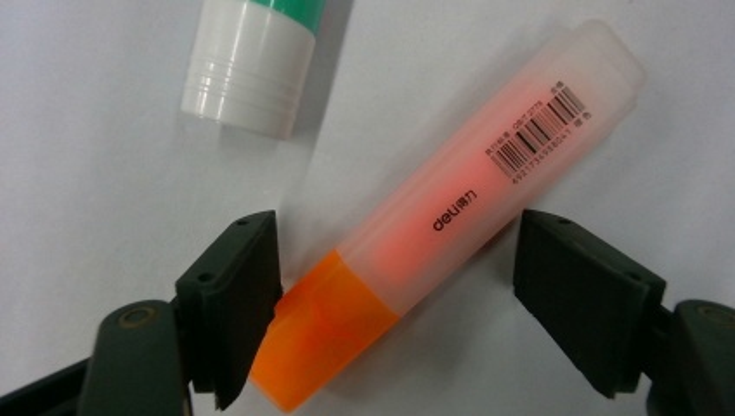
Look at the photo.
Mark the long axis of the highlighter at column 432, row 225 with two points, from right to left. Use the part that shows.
column 630, row 45 and column 255, row 385

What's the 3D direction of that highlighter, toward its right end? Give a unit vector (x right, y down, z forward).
x=0.72, y=-0.68, z=-0.11

